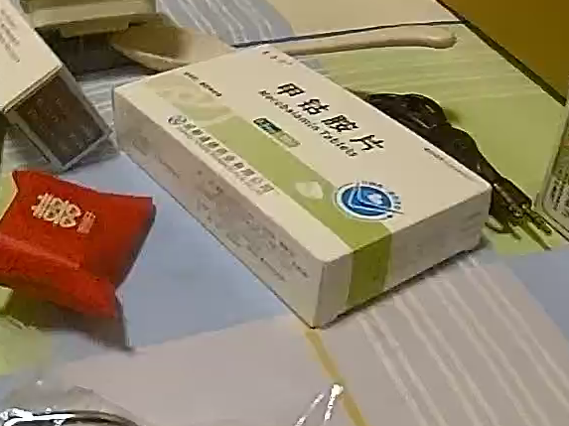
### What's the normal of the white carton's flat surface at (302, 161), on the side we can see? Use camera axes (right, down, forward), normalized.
x=0.06, y=-0.80, z=-0.60

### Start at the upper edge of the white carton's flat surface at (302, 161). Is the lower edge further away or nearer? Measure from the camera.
Nearer

